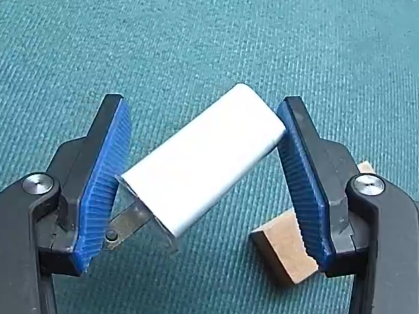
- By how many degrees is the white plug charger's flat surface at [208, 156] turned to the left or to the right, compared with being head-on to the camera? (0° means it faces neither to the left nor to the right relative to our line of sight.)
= Right by 7 deg.
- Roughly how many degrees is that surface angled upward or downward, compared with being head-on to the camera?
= Up by 18 deg.
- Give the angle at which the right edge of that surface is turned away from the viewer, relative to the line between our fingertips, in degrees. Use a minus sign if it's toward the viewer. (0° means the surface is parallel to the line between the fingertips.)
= 5
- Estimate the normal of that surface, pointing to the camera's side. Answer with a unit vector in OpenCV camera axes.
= [0.12, -0.31, -0.94]
